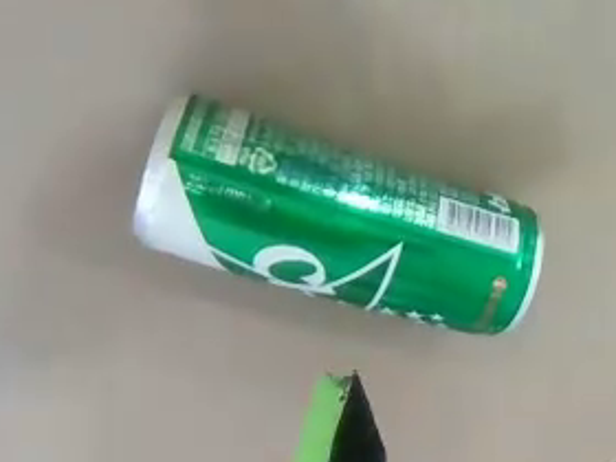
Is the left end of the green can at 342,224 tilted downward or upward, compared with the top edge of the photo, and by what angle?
19 degrees upward.
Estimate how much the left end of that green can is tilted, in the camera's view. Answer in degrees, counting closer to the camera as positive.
10
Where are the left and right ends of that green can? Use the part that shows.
150,155 and 536,286
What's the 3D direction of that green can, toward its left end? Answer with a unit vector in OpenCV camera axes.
(-0.94, -0.31, -0.13)
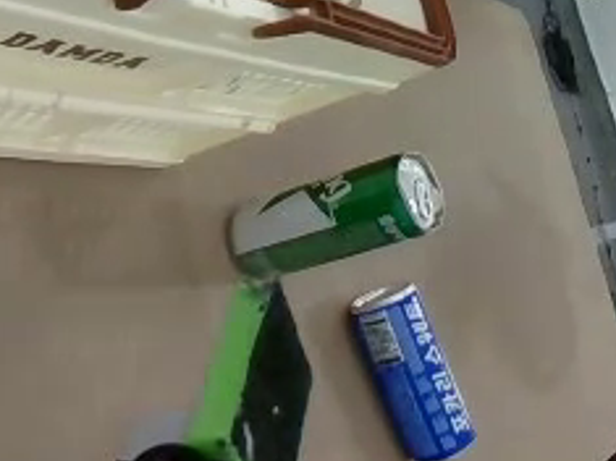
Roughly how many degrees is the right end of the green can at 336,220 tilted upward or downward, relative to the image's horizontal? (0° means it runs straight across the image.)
18 degrees upward.
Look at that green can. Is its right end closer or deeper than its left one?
Closer.
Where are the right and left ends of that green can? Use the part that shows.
439,185 and 232,253
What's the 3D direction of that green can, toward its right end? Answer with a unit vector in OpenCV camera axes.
(0.80, -0.27, -0.53)
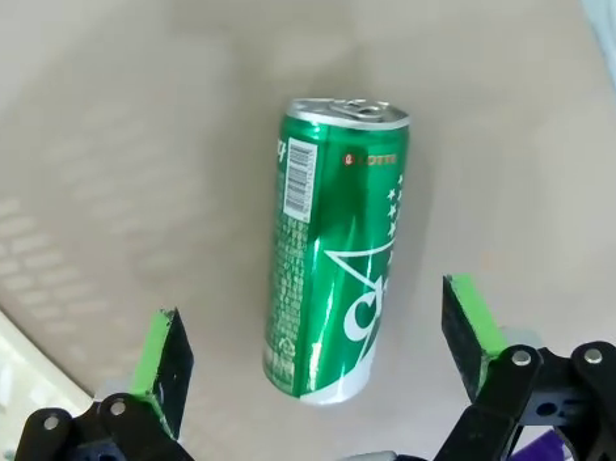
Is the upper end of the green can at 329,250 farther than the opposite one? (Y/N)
N
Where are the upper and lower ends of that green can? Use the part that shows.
344,98 and 311,403
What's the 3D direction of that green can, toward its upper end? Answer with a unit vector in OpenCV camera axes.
(0.08, -0.91, -0.40)
